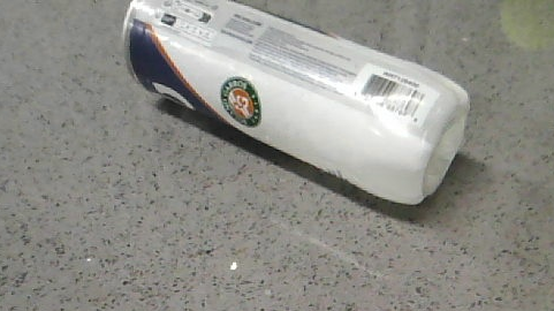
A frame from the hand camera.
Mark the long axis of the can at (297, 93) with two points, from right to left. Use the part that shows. (454, 157) and (124, 22)
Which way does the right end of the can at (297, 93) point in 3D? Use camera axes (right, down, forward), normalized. (0.82, 0.36, -0.45)
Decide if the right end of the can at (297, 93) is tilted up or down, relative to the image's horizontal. Down.
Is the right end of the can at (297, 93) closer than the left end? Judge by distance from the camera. Yes.
